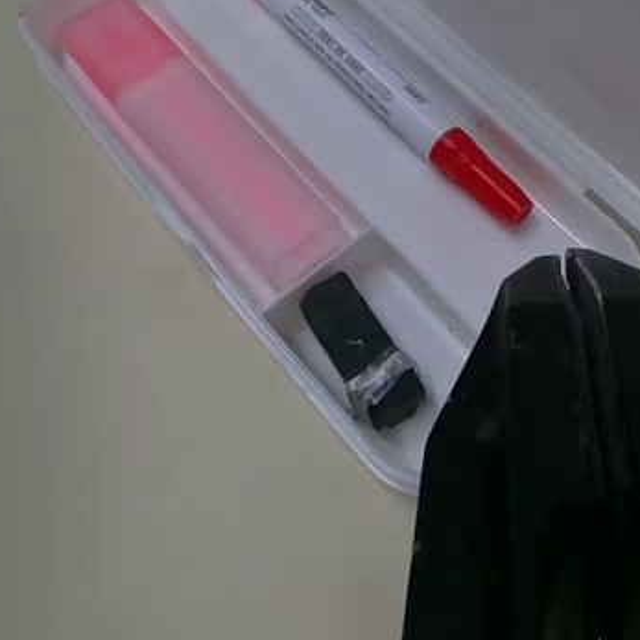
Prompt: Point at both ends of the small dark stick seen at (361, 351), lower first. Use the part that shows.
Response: (405, 419) and (318, 283)

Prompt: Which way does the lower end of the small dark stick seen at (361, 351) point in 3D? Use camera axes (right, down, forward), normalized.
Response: [0.51, 0.81, -0.29]

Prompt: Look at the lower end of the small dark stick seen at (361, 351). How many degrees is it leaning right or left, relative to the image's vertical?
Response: right by 32 degrees

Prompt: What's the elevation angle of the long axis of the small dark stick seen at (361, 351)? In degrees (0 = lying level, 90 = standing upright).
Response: 3 degrees

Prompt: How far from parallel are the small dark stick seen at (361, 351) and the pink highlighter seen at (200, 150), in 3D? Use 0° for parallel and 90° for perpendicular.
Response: 8 degrees

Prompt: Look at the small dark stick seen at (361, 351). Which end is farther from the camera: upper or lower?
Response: the upper end

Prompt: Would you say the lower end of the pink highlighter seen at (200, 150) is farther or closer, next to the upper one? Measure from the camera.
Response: closer

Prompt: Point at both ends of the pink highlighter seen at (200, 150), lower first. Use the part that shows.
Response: (307, 273) and (81, 12)

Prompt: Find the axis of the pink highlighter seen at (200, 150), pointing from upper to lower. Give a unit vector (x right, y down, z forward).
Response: [0.61, 0.72, -0.33]

